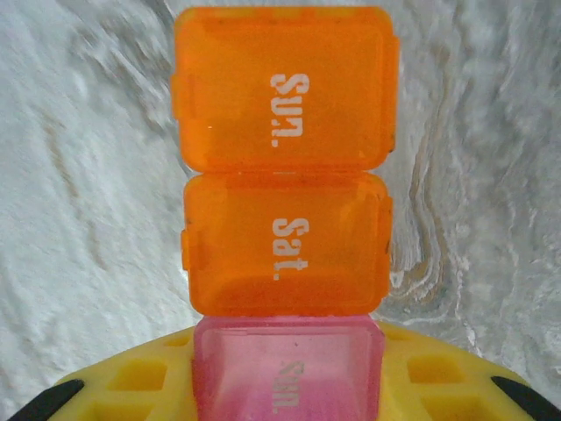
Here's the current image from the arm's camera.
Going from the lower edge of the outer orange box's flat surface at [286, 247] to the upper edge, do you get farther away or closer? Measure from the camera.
closer

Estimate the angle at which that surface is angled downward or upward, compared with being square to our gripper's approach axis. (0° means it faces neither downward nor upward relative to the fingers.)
16 degrees up

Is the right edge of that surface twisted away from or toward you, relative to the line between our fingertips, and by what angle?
2 degrees toward

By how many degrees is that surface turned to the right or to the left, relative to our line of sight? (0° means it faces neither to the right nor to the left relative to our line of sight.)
1 degree left

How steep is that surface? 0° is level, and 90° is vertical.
19 degrees

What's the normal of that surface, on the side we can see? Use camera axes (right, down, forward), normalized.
(-0.04, 0.15, -0.99)

